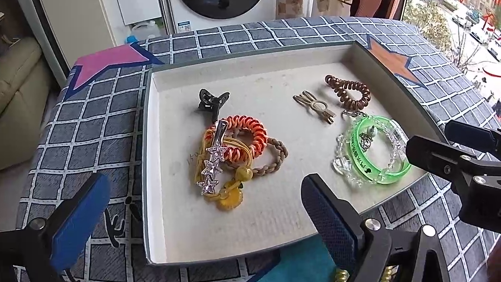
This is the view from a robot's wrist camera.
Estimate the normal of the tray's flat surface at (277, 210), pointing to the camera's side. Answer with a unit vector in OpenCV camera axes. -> (0.03, -0.60, -0.80)
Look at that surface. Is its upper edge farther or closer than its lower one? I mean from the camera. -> farther
